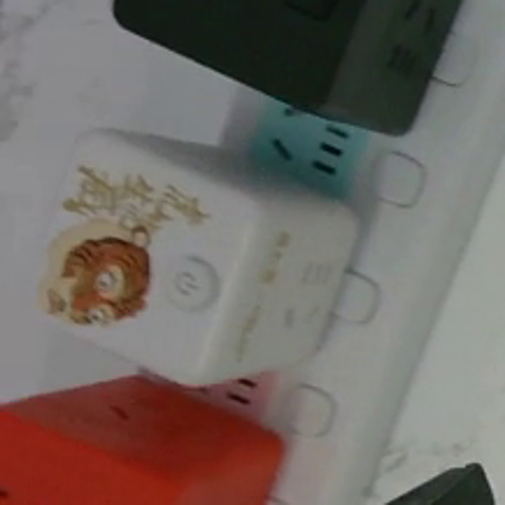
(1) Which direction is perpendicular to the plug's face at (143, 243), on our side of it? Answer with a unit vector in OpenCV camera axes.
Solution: x=-0.49, y=0.01, z=-0.87
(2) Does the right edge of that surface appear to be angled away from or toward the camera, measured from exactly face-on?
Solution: toward
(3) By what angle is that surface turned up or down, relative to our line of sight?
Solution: down by 1 deg
